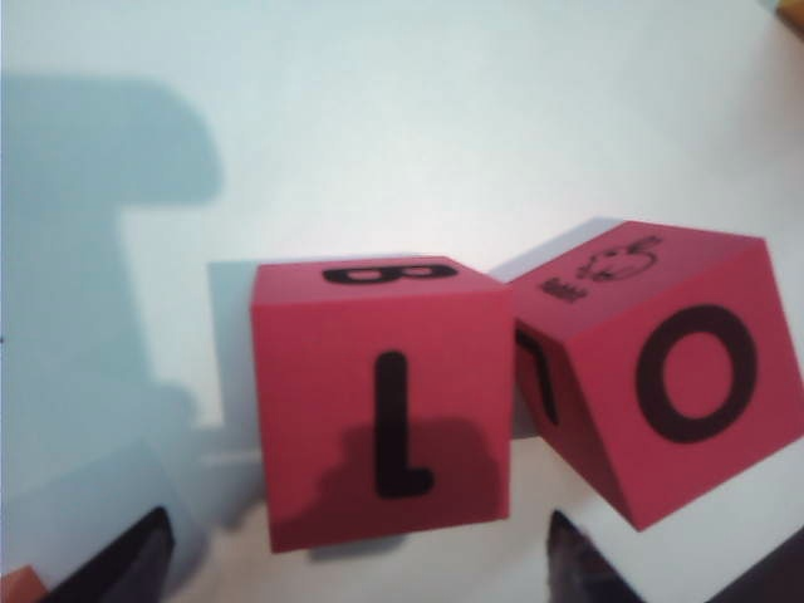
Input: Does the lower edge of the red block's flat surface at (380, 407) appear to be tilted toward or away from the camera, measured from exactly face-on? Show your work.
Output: Normal (right, down, forward): [0.20, 0.18, -0.96]
Result: Away from the camera
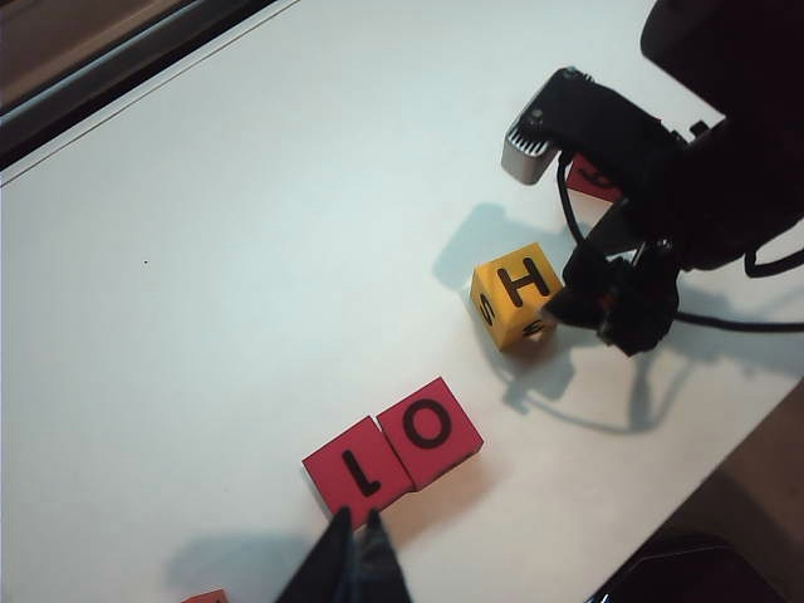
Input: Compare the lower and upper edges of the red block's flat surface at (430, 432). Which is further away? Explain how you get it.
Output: Normal (right, down, forward): [-0.06, -0.41, -0.91]
Result: The upper edge
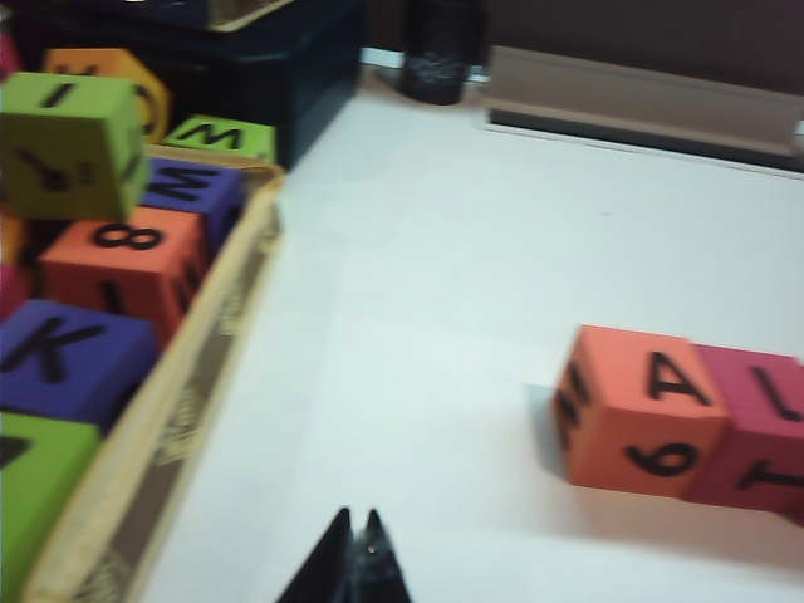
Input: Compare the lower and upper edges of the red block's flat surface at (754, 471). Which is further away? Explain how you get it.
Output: Normal (right, down, forward): [-0.08, 0.62, -0.78]
Result: The lower edge
